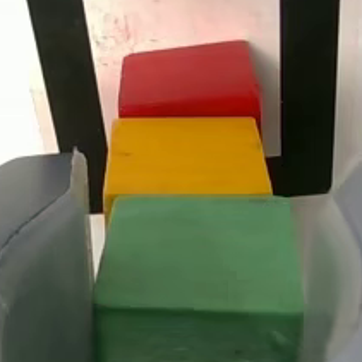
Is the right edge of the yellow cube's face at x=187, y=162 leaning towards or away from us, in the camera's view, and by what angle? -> 2° towards us
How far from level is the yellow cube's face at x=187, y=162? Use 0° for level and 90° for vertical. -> 88°
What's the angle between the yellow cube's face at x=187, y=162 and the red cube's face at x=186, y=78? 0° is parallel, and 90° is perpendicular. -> 3°
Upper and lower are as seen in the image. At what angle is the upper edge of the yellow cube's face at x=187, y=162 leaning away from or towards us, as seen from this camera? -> 58° away from us
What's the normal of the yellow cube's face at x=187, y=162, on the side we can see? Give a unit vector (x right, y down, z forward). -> x=-0.02, y=-0.83, z=-0.55
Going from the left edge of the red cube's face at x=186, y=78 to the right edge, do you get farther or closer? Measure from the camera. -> Closer
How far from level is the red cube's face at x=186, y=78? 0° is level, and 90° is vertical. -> 87°
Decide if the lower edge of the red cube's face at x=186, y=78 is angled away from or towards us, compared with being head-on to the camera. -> Towards us
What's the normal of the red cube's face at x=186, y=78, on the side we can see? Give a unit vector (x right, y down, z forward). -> x=-0.08, y=-0.82, z=-0.57
